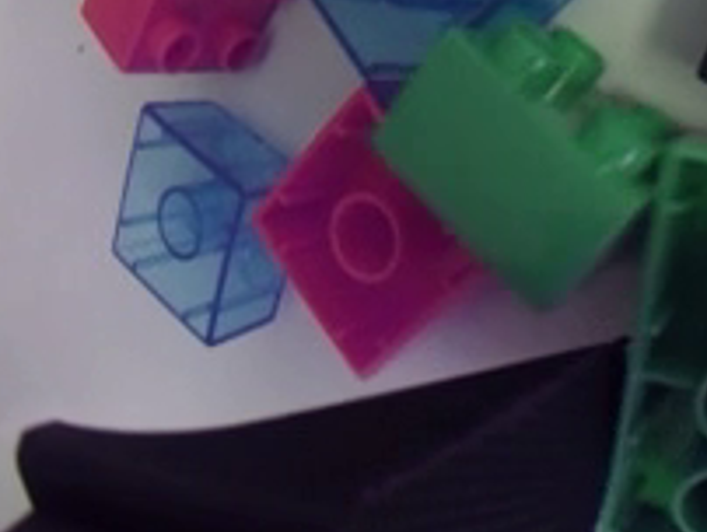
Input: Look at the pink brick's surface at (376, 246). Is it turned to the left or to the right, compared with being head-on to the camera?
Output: to the left
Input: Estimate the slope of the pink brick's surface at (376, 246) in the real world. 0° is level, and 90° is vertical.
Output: 3 degrees
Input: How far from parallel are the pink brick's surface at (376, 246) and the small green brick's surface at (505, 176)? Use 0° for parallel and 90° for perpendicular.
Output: 3 degrees
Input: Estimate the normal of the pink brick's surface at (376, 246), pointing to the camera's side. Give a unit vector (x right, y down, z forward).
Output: [-0.55, 0.20, -0.81]
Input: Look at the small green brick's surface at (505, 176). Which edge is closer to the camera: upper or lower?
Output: the upper edge
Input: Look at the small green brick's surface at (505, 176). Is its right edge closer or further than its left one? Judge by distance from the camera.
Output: closer
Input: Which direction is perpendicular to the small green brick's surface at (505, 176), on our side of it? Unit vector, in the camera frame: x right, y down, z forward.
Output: [-0.53, 0.24, -0.81]
